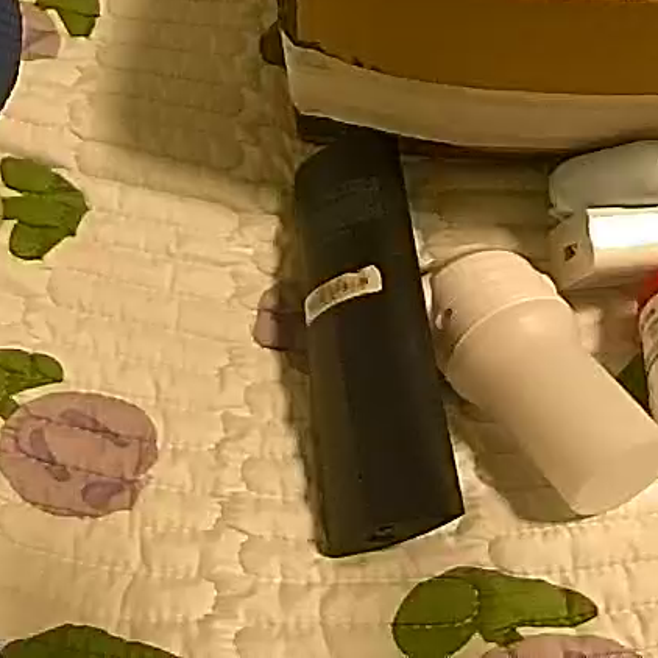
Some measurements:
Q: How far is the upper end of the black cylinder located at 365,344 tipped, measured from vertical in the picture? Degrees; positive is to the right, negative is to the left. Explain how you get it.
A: Ends: upper 338,130; lower 397,552
Result: -8
